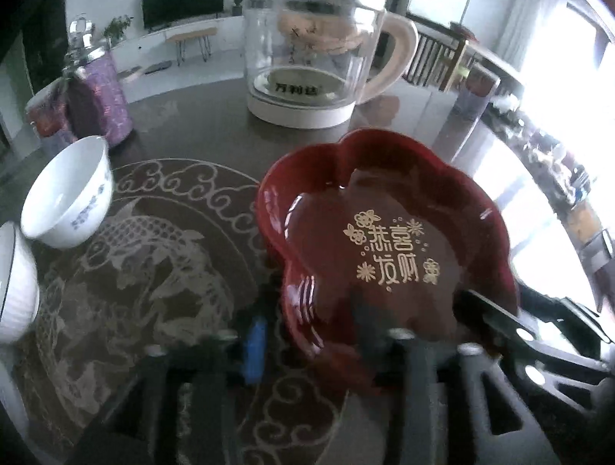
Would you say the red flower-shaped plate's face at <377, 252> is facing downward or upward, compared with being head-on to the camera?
Up
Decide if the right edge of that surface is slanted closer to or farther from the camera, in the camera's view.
Farther
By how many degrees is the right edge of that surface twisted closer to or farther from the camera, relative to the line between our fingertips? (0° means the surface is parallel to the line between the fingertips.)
6° farther
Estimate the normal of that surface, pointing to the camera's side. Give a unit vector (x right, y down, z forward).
(0.11, -0.48, -0.87)
